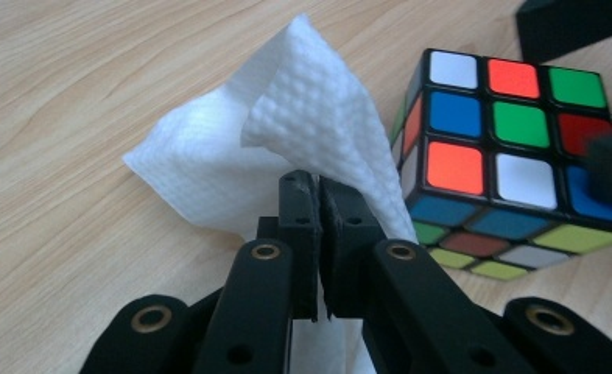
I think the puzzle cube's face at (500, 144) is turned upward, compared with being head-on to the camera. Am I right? yes
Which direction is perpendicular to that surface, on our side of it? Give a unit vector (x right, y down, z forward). (0.01, -0.44, -0.90)
